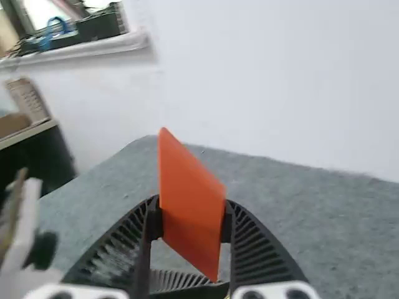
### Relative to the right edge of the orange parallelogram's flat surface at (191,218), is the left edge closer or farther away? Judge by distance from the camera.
farther away

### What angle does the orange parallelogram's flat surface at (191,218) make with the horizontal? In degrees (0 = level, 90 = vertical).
85 degrees

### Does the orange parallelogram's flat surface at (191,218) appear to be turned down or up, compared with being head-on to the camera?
down

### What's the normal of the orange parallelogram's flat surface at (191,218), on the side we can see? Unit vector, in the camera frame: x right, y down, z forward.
x=-0.21, y=0.44, z=-0.87

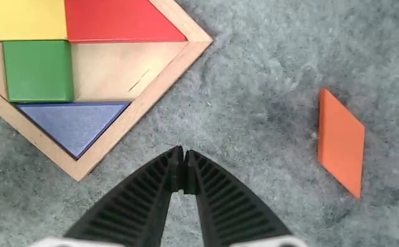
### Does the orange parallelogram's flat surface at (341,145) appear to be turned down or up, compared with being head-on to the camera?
down

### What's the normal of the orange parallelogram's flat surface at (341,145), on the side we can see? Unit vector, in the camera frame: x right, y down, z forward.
x=-0.01, y=0.18, z=-0.98

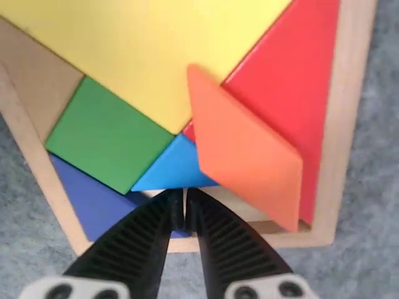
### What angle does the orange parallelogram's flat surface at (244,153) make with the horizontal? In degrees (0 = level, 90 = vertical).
3 degrees

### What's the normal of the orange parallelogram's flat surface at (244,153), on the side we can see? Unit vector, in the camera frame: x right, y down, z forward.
x=-0.11, y=0.48, z=-0.87

